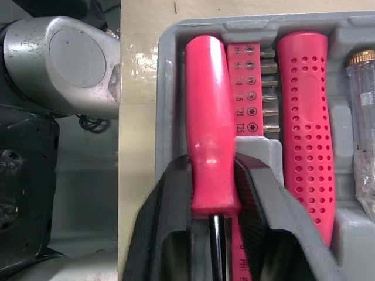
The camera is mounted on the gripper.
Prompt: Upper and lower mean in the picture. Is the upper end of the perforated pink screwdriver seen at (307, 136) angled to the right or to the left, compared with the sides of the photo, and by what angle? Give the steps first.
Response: Ends: upper (294, 31); lower (320, 245)
Result: to the left by 7°

